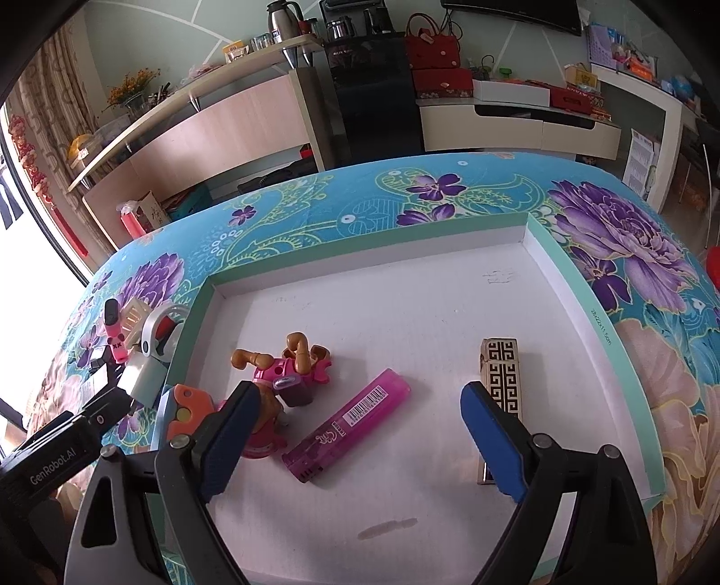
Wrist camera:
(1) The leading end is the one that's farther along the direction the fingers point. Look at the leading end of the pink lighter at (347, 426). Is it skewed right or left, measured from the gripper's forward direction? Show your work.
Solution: Ends: right (400, 376); left (291, 472)
Axis, left to right (right, down, forward): (0.73, -0.60, 0.32)
Fingers: (-0.01, -0.20, 0.98)
Result: Right
